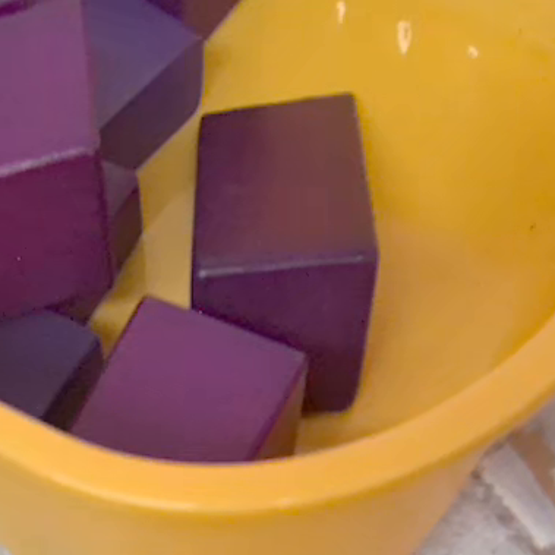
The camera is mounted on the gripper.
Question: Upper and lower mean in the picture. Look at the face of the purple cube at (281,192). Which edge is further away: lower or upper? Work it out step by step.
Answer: Normal (right, down, forward): x=0.03, y=-0.87, z=-0.49
Result: The upper edge.

